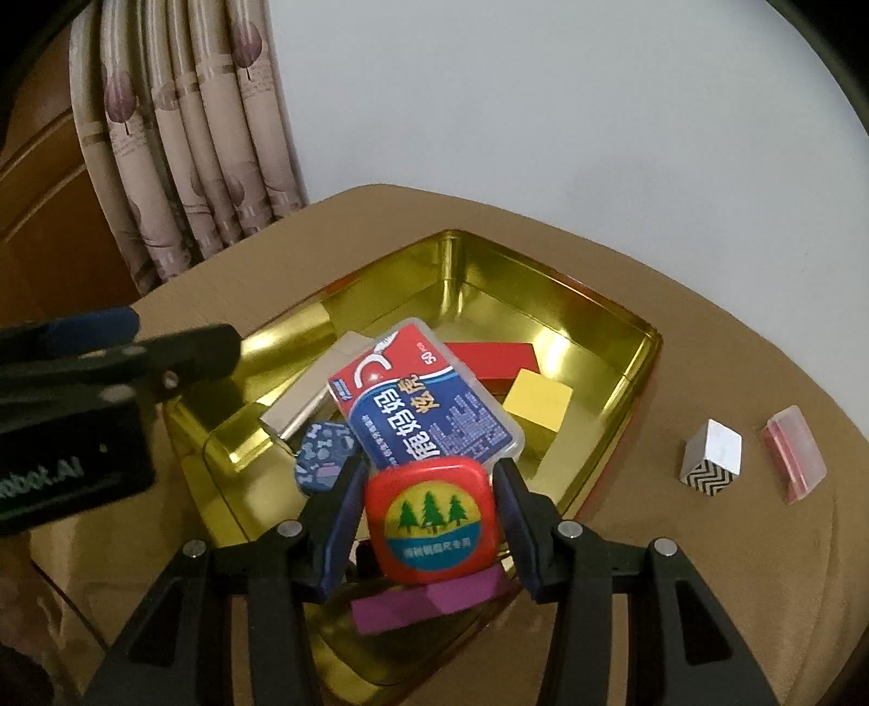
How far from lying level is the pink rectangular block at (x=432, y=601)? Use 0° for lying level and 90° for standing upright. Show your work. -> Ends: left (x=353, y=617); right (x=509, y=577)
Axis, right to left (right, down, forward): [-0.96, 0.23, -0.16]
Up: [-0.04, -0.68, -0.73]
Result: 0 degrees
